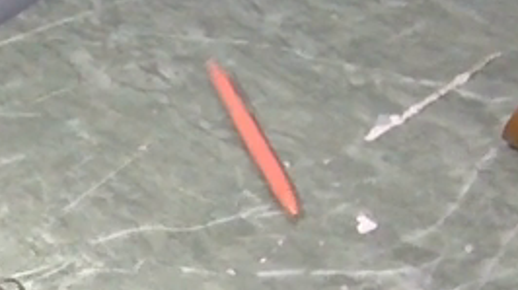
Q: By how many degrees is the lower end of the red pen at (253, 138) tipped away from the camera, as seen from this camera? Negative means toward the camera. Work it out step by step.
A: Ends: lower (298, 216); upper (209, 61)
Axis, upper to lower (right, down, forward): x=0.39, y=0.69, z=-0.61
Result: -39
